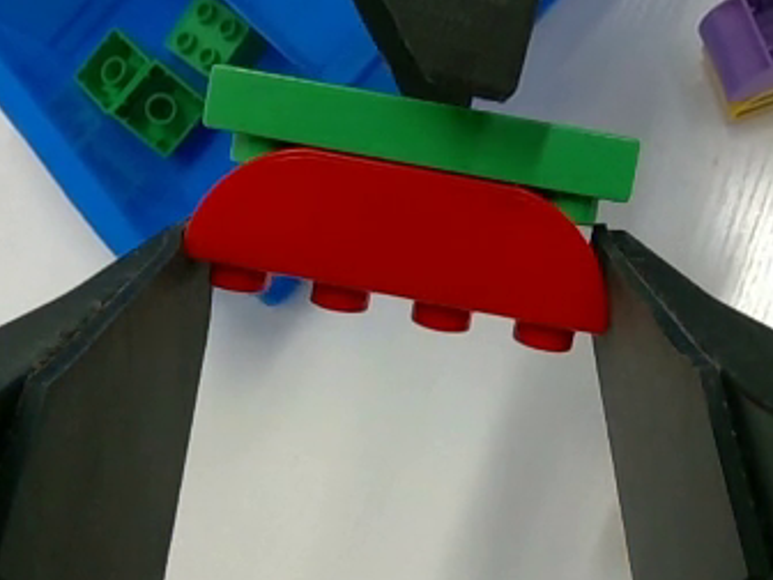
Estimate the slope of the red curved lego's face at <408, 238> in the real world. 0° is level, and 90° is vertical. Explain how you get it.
Normal (right, down, forward): (-0.11, 0.28, -0.95)
Up: (-0.38, -0.15, -0.91)
Result: 30°
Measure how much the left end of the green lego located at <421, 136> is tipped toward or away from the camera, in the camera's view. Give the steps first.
Ends: left <207, 97>; right <634, 174>
Axis, right to left (right, down, forward): (-0.98, -0.19, 0.07)
Result: 4° away
